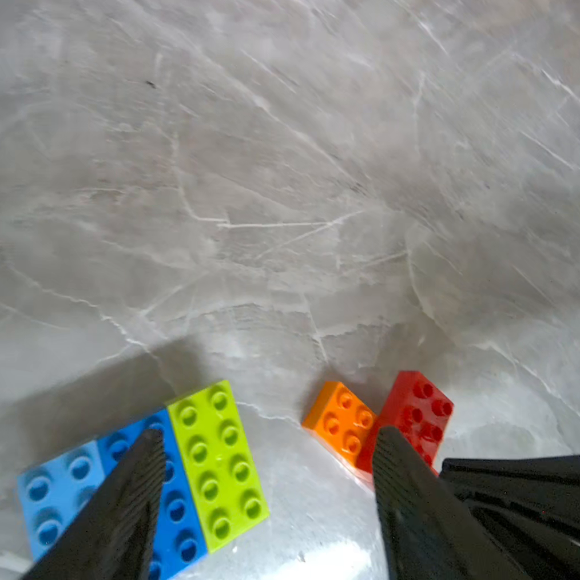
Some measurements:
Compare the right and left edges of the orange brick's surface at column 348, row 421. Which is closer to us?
left

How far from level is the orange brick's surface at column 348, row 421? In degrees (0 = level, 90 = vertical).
3°

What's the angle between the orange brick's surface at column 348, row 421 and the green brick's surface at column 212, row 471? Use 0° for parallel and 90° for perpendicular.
3°

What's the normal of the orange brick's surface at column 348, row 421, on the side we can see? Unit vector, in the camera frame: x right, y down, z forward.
(0.35, -0.15, -0.92)

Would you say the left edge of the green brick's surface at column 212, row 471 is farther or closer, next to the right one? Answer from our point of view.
closer

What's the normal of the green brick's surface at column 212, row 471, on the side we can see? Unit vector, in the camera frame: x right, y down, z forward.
(0.39, -0.16, -0.91)

